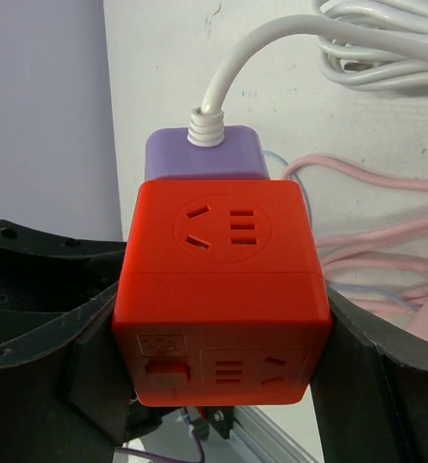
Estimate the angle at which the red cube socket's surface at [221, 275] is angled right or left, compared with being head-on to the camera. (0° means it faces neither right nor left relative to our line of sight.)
0°.

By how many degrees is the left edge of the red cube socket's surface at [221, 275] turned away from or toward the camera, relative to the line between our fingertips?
1° toward.

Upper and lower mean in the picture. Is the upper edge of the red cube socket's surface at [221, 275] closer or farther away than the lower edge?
Farther away.

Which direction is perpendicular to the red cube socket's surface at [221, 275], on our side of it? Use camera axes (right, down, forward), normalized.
(-0.01, -0.66, -0.75)

